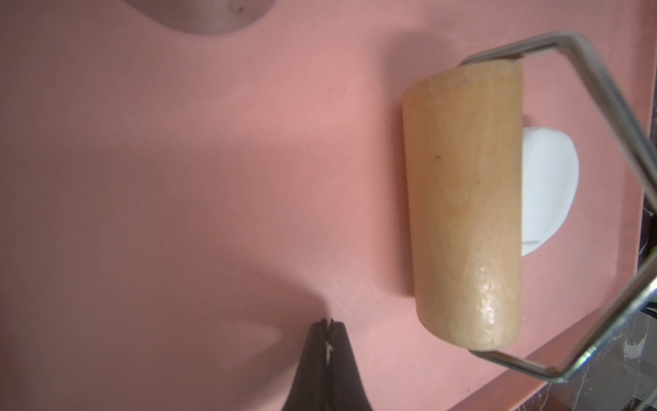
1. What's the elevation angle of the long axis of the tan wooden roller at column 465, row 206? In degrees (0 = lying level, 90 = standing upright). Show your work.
Ends: lower column 469, row 349; upper column 461, row 66
Axis, upper to lower (right, down, forward): x=0.13, y=0.98, z=0.17
Up: x=0.38, y=0.12, z=-0.92
Result: 1°
